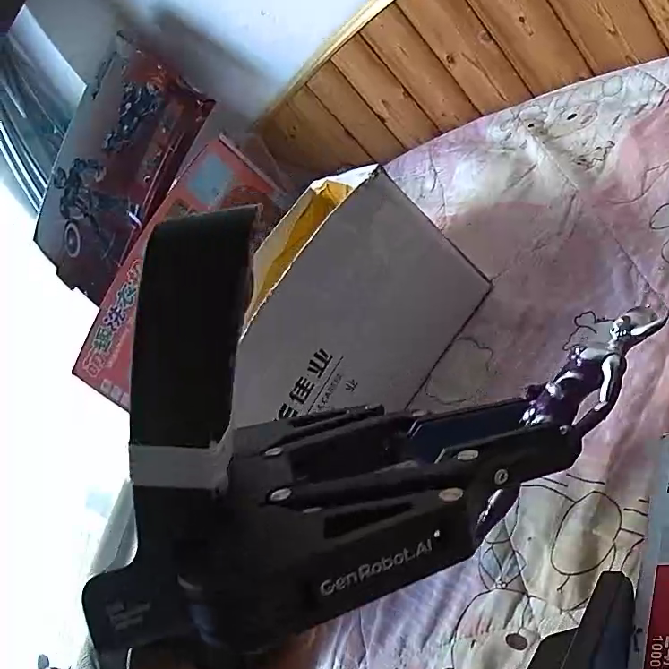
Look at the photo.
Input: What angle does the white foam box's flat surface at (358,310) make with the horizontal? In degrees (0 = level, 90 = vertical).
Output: 89°
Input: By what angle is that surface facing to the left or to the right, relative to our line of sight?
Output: To the right by 17°
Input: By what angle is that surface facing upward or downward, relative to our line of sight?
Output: Downward by 8°
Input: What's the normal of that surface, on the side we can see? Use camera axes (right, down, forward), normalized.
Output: (0.25, 0.17, -0.95)
